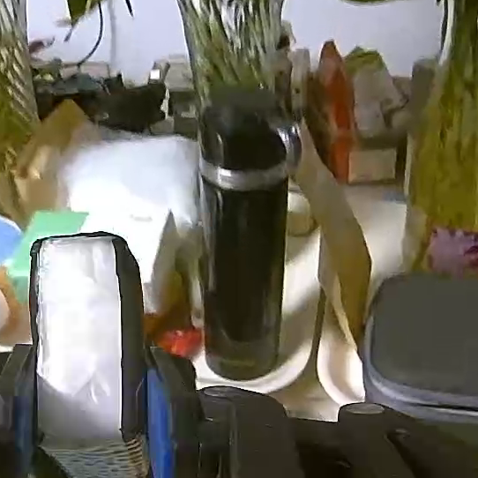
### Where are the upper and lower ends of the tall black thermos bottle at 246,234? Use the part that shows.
249,89 and 237,379

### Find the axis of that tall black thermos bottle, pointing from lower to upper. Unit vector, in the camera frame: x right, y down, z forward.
x=0.03, y=-0.80, z=-0.60

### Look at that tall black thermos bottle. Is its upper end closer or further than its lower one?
closer

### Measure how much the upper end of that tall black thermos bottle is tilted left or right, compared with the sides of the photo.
2 deg right

